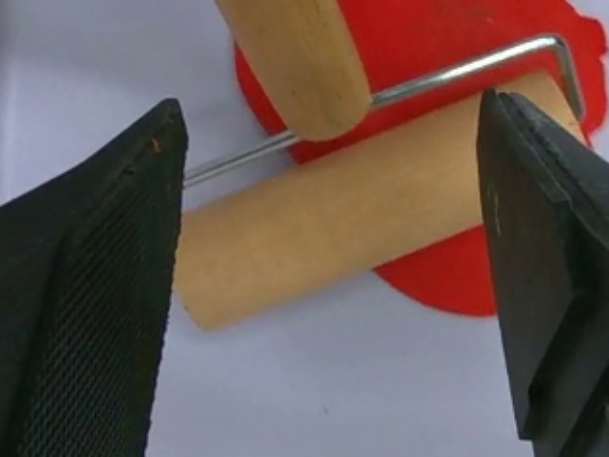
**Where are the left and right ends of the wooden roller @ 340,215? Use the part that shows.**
173,286 and 500,145

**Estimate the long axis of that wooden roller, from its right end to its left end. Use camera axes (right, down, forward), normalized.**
[-0.92, 0.38, 0.05]

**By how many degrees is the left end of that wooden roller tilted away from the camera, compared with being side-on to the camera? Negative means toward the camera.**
0

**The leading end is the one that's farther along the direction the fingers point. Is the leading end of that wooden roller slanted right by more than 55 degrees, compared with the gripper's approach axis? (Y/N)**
Y

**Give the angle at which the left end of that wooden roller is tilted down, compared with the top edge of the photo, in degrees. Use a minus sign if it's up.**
23

